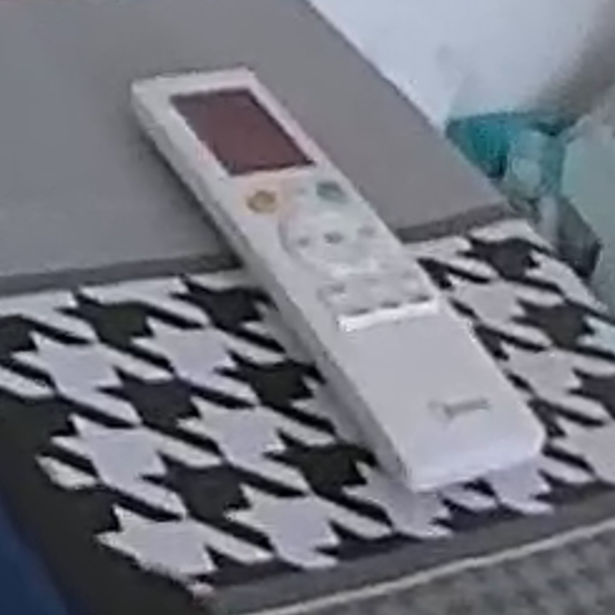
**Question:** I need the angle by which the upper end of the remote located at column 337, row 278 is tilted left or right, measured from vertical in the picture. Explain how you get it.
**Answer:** Ends: upper column 164, row 54; lower column 495, row 510
Result: 36 deg left.

